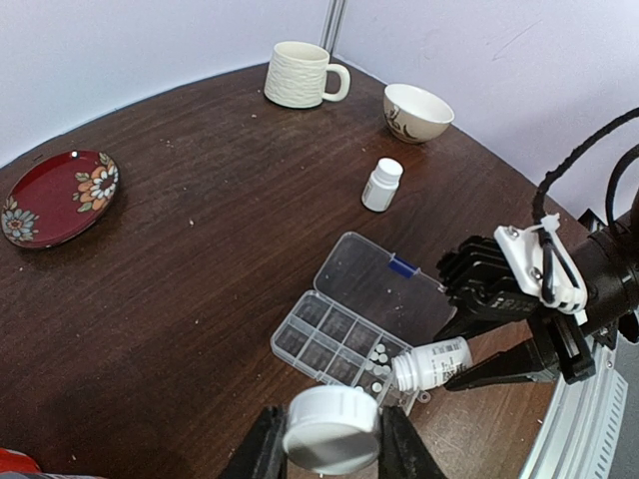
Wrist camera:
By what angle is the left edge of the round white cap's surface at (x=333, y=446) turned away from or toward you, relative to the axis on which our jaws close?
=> 2° away
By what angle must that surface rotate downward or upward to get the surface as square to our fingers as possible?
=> turn it 4° down
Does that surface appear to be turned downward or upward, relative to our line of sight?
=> down
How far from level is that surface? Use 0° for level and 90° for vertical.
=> 59°
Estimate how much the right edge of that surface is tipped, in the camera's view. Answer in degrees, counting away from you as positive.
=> -3
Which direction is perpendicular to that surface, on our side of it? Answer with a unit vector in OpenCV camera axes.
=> [-0.07, 0.31, -0.95]
